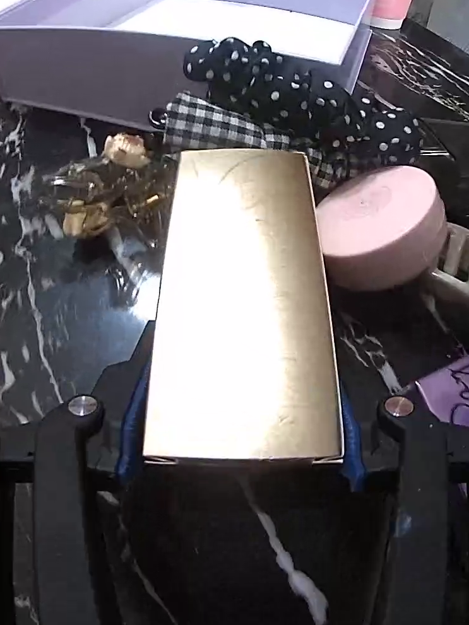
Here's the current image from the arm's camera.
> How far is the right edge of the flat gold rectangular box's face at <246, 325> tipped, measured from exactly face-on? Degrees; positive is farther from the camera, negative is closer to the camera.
3
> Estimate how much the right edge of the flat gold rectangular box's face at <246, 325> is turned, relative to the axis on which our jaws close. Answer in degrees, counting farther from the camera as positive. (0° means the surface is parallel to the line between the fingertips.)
1
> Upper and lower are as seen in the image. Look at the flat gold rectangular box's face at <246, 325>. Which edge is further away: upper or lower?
upper
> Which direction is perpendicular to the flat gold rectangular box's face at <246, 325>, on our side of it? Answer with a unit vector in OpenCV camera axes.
(0.02, -0.45, -0.89)
